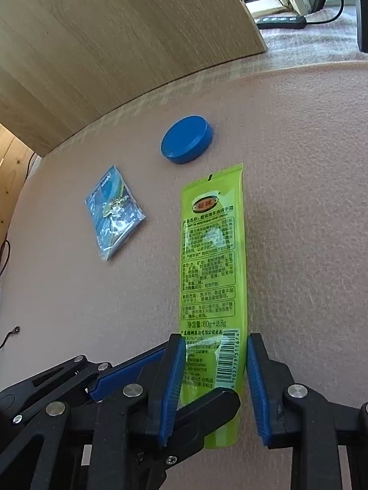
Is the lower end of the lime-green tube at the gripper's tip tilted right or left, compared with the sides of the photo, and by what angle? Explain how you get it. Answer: Ends: lower (216, 404); upper (210, 163)
Result: Right by 2 degrees.
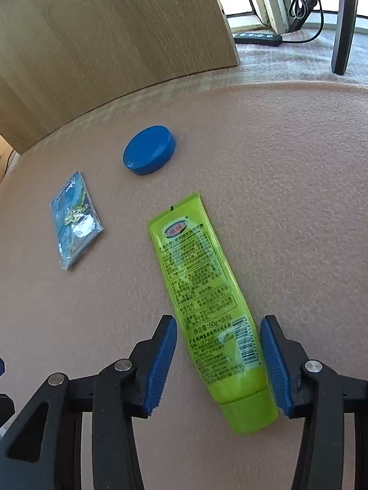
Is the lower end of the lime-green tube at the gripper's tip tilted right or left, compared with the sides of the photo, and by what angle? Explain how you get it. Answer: Ends: lower (259, 430); upper (170, 201)
Result: Right by 21 degrees.
